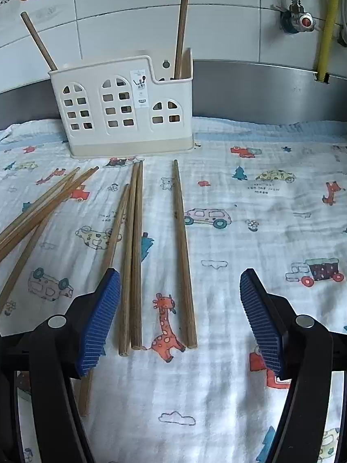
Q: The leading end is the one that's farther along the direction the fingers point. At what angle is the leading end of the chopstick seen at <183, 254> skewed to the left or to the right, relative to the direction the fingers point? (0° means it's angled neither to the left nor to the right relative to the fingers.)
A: 4 deg to the left
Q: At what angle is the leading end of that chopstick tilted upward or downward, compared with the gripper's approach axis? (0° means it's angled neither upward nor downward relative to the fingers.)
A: 27 deg upward
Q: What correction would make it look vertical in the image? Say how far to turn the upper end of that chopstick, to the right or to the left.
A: Turn it 5 deg to the right
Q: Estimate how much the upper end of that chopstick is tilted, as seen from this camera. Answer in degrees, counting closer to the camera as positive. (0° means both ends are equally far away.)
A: -45
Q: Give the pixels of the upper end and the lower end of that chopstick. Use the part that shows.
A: <174, 159> and <192, 348>
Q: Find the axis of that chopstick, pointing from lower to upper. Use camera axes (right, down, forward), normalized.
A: [-0.05, -0.72, 0.69]
